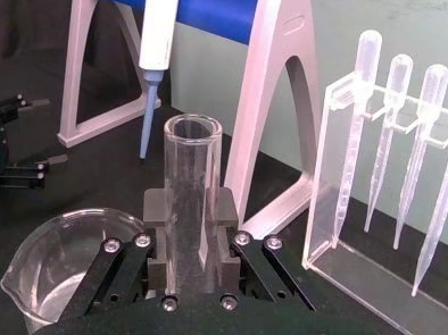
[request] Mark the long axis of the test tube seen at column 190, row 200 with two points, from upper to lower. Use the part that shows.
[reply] column 191, row 115 and column 190, row 295
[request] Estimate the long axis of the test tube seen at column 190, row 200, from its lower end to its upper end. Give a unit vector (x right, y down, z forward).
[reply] x=0.03, y=-0.89, z=-0.46
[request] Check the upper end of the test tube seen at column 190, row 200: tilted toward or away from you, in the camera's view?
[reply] toward
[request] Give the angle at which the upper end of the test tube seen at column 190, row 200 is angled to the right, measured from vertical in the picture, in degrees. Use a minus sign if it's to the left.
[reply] 0
